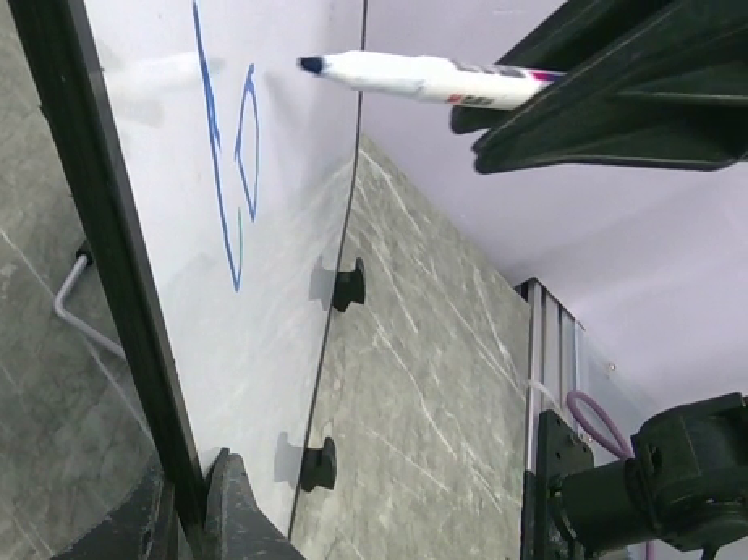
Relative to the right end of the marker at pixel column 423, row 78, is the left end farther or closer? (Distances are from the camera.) closer
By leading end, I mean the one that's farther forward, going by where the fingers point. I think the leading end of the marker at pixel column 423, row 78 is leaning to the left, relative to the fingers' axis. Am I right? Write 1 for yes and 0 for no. 0
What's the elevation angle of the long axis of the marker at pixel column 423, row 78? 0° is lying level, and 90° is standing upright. 16°
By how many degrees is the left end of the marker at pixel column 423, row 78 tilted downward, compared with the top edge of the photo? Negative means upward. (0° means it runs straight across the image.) -7
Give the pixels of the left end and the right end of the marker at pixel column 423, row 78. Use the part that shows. column 298, row 62 and column 556, row 95
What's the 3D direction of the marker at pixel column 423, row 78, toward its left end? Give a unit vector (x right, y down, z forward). (-0.80, 0.01, -0.60)
